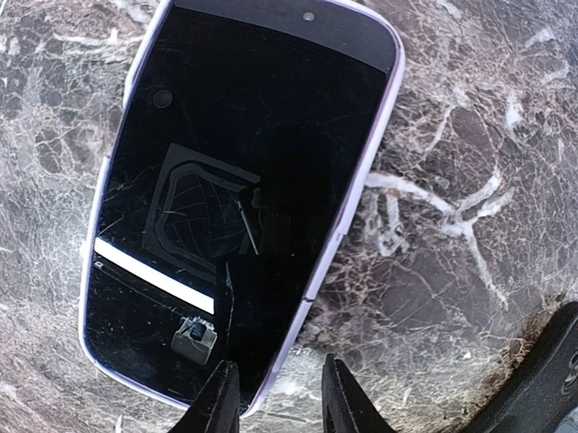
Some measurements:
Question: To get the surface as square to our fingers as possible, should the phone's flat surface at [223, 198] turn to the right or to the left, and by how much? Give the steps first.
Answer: Normal (right, down, forward): (-0.03, 0.17, -0.99)
Fingers: (-0.02, -0.43, 0.90)
Result: Turn it 3 degrees right

